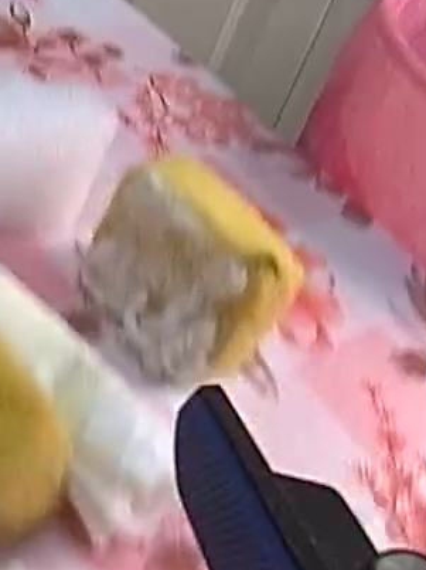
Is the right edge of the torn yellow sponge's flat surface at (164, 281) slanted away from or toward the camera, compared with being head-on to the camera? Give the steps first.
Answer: Normal (right, down, forward): x=-0.57, y=0.20, z=-0.80
Result: toward
